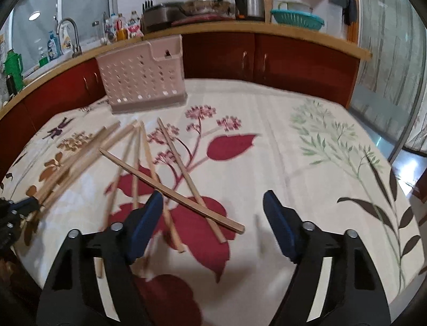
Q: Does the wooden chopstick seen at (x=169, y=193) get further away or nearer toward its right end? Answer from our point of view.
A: nearer
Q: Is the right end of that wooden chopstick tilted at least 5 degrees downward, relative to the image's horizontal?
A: yep
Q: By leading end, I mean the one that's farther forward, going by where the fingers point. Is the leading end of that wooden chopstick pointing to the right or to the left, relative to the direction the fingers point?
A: to the left
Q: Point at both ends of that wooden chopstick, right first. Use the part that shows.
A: (x=245, y=229) and (x=99, y=148)
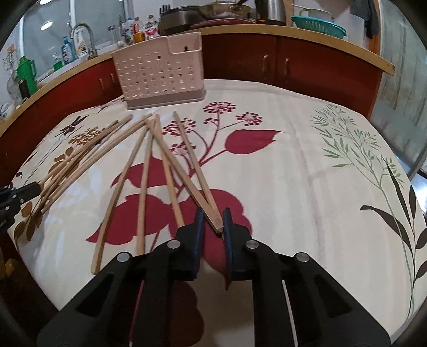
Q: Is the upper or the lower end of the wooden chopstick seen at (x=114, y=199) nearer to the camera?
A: the lower end
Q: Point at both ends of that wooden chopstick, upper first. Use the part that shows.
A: (x=147, y=127) and (x=94, y=274)
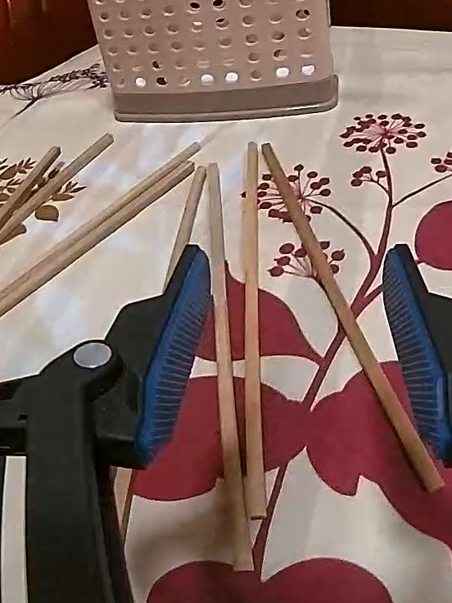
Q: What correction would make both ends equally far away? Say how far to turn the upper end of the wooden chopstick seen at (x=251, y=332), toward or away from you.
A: turn it 45 degrees toward me
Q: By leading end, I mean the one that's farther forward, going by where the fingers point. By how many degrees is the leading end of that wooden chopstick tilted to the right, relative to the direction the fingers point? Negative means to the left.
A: -5
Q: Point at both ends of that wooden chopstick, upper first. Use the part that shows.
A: (x=250, y=142) and (x=257, y=519)
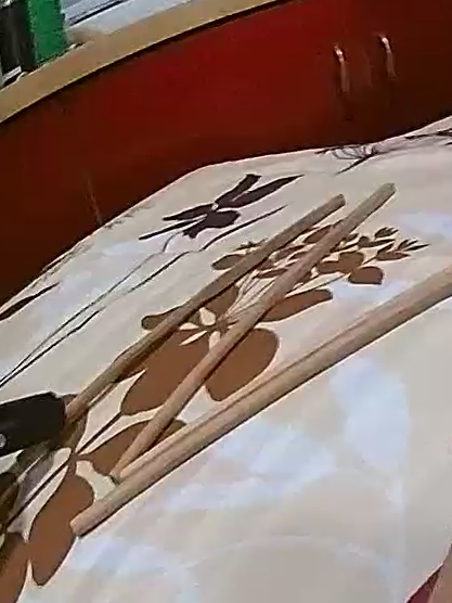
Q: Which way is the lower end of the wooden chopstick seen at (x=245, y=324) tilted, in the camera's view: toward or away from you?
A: toward me
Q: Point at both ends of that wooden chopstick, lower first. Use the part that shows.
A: (x=115, y=478) and (x=393, y=185)
